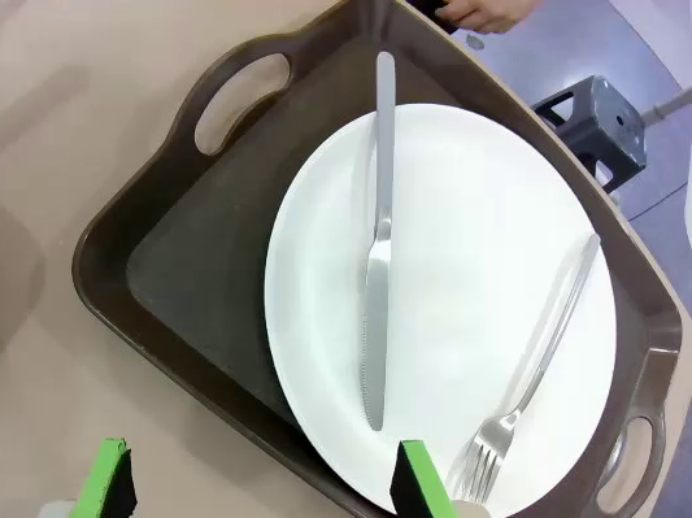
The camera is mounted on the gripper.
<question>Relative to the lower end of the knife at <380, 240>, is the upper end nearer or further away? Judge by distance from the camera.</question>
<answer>Further away.</answer>
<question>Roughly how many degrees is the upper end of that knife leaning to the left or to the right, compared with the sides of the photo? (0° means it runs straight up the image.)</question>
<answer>3 degrees to the right.</answer>
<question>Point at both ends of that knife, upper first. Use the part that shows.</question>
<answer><386, 51> and <364, 429></answer>
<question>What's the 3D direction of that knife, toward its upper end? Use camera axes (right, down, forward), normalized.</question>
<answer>(0.08, -0.98, 0.20)</answer>
